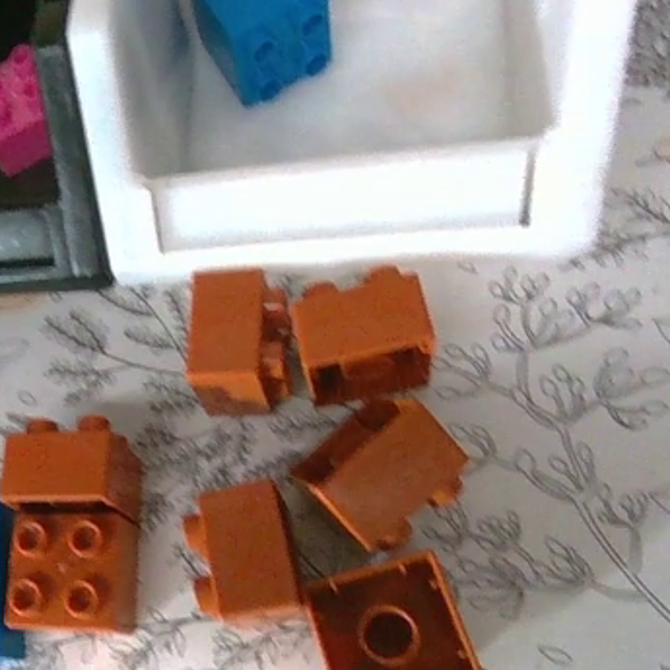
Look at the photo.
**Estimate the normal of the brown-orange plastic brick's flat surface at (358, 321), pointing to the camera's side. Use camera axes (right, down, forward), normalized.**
x=-0.07, y=-0.44, z=-0.90

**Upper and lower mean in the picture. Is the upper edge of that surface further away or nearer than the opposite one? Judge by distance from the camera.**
Further away

